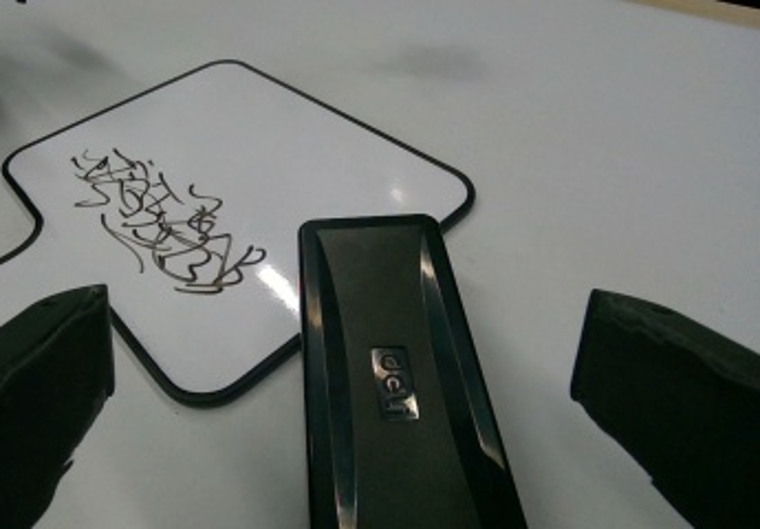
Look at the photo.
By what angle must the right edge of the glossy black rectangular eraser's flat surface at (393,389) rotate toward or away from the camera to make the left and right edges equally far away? Turn it 6° toward the camera.
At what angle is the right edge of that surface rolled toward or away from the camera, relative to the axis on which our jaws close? 5° toward.
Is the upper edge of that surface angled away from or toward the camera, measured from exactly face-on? Away.
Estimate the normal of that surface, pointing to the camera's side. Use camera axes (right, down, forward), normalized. [0.06, -0.64, -0.77]
